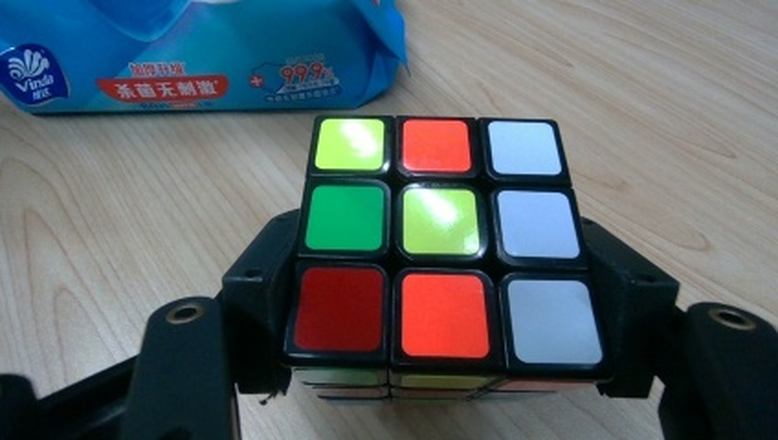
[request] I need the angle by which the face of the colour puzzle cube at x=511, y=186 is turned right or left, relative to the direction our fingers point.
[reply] 2° left.
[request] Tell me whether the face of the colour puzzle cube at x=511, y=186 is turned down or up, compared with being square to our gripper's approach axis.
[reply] Up.
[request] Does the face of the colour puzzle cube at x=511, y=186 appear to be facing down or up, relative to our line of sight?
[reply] Up.
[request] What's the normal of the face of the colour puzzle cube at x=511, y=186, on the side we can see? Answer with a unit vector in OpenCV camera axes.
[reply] (-0.02, -0.43, -0.90)
